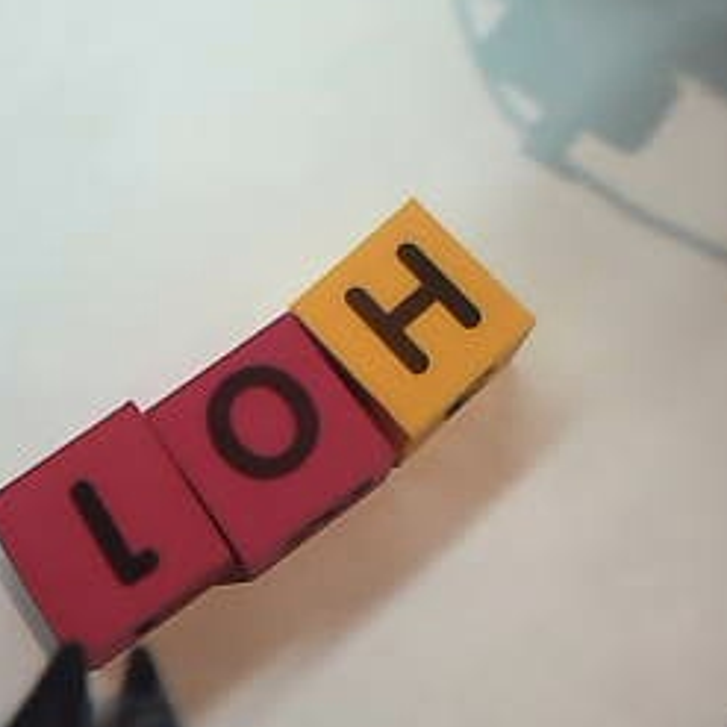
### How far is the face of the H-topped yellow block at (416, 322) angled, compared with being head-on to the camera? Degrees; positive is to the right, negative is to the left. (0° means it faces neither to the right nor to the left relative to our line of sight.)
5

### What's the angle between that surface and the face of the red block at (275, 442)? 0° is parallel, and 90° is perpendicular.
1 deg

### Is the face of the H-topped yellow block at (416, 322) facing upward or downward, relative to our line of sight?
up

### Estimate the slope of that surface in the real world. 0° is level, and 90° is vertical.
2 deg

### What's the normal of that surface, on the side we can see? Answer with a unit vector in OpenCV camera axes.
[0.04, -0.27, -0.96]

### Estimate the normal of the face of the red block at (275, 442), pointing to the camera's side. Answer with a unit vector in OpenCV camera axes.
[0.04, -0.25, -0.97]

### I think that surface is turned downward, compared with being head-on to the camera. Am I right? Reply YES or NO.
NO

